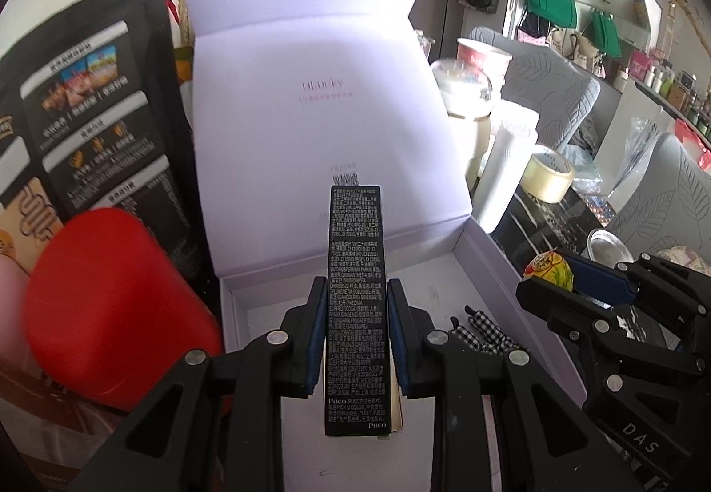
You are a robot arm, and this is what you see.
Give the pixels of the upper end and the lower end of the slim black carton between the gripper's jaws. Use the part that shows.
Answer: (356, 185) and (357, 436)
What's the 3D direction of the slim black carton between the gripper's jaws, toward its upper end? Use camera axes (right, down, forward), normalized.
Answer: [0.00, -0.90, 0.43]
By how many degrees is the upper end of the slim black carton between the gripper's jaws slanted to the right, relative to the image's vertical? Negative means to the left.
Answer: 0
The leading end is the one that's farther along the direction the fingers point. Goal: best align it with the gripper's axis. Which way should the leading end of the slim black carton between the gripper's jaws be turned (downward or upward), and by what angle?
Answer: turn it downward by 43 degrees
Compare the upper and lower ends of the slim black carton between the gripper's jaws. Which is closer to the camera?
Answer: the lower end
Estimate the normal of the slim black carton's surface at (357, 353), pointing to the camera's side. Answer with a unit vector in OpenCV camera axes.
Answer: [0.05, -0.41, -0.91]
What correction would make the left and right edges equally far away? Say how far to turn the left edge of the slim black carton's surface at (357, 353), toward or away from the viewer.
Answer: turn it away from the viewer by 3 degrees
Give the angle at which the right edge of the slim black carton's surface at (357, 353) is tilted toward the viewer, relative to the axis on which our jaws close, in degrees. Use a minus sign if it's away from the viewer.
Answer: -2
